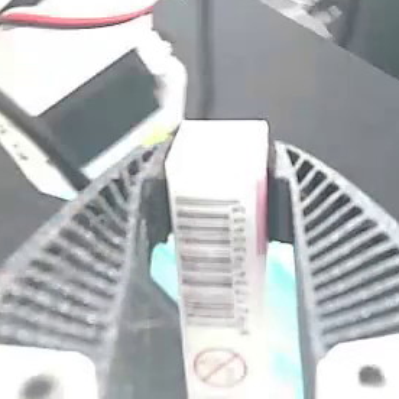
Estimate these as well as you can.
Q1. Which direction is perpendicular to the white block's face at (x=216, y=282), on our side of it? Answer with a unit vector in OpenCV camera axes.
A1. x=-0.10, y=0.61, z=-0.78

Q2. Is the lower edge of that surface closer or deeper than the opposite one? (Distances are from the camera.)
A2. Deeper

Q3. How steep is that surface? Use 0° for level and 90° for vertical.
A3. 83°

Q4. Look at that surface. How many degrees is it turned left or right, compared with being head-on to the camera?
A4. 6° left

